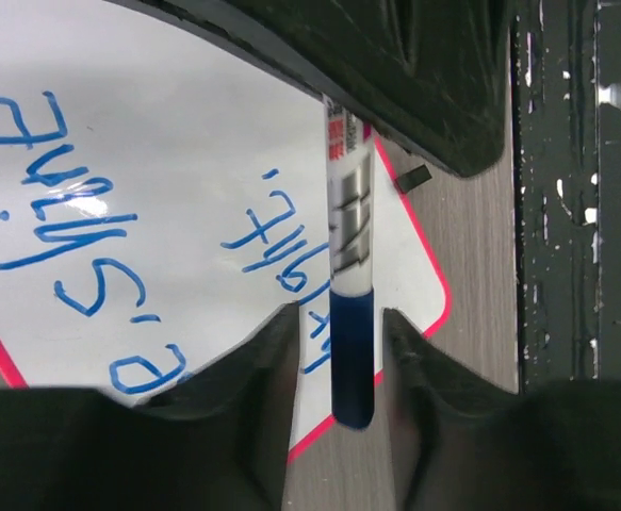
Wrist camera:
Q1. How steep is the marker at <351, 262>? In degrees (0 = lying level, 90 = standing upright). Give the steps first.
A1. Ends: upper <348, 96>; lower <354, 428>
Axis, lower to upper (right, down, forward): (-0.06, -0.90, -0.43)
Up: (-0.21, 0.13, -0.97)
Result: 18°

